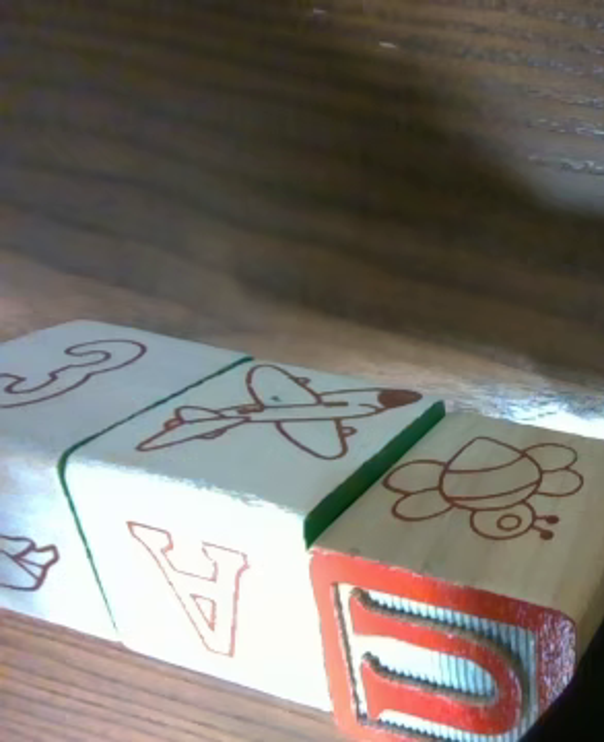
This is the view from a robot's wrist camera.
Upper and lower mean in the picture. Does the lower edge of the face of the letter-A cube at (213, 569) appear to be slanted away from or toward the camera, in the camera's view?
Away from the camera.
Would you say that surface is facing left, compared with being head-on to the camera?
Yes.
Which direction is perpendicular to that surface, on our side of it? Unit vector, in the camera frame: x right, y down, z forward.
(-0.64, 0.32, -0.70)
